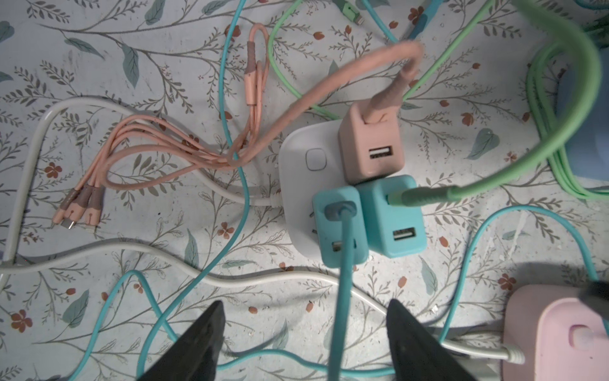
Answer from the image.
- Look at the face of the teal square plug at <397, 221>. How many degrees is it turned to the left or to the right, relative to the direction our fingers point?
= to the right by 4 deg
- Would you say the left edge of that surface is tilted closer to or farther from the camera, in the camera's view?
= closer to the camera
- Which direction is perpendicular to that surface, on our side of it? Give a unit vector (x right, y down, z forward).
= x=0.07, y=-0.04, z=-1.00
